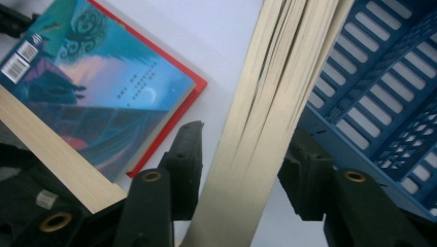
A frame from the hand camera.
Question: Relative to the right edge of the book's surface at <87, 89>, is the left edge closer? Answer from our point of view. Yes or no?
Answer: No.

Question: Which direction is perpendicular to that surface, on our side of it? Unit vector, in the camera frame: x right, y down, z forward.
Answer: x=-0.09, y=-0.11, z=-0.99

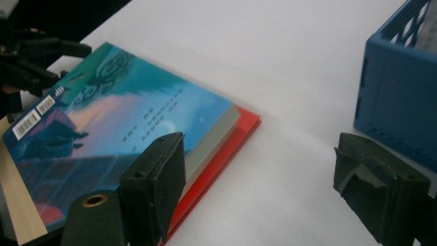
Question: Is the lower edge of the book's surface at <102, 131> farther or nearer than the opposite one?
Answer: Nearer.

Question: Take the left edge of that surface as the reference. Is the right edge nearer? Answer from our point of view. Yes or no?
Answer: Yes.

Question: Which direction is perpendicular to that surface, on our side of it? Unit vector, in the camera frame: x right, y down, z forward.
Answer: x=-0.38, y=-0.52, z=-0.76

